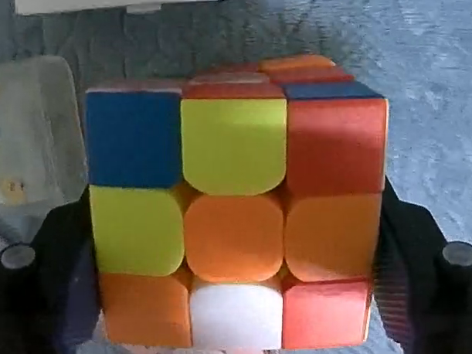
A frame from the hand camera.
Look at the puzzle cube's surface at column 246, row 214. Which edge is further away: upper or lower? Lower
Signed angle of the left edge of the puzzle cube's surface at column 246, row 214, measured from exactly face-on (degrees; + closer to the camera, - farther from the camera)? -1
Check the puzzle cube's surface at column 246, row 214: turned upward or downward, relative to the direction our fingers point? Up
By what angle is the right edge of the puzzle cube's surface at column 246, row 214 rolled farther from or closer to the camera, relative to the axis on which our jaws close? Closer by 2°
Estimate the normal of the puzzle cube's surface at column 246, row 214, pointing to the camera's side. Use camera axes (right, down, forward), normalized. [-0.04, 0.30, -0.95]
